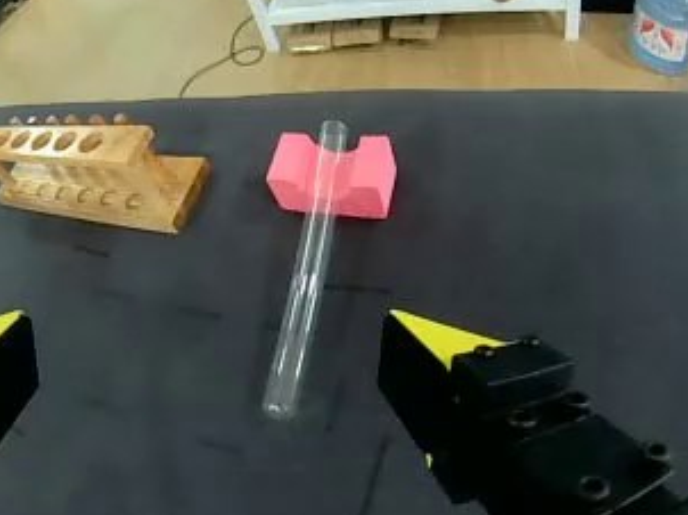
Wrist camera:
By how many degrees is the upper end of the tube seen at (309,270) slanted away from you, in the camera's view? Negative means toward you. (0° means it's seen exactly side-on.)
19
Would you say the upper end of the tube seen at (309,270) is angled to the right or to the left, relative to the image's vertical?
right
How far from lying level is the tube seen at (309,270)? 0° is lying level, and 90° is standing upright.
9 degrees
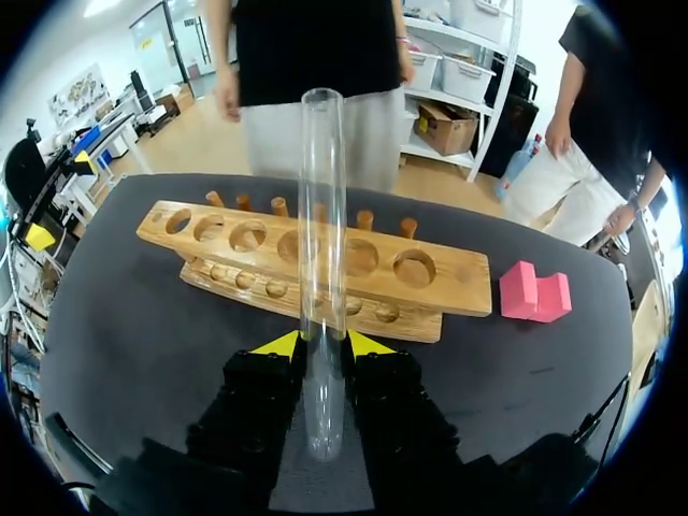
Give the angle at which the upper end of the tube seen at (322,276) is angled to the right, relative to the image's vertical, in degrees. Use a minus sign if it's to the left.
0
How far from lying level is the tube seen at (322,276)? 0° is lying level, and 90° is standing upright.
26 degrees
